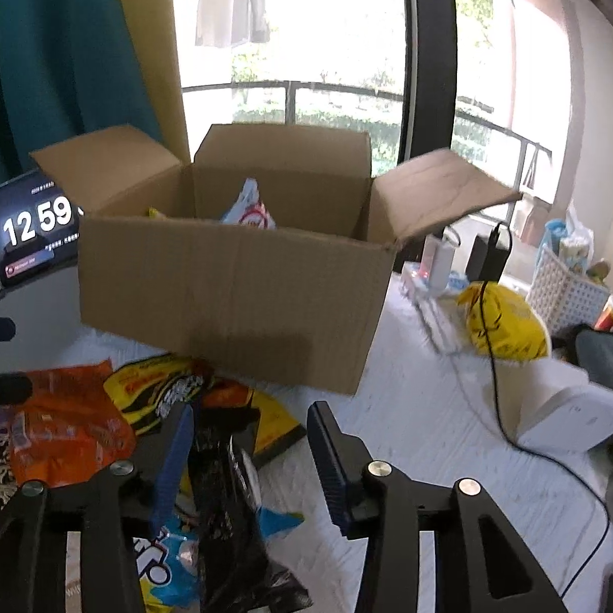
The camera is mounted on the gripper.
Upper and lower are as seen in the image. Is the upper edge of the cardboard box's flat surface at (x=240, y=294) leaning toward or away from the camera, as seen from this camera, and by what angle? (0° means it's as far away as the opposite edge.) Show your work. Normal (right, down, forward): [-0.08, 0.27, -0.96]
Result: 14° toward.
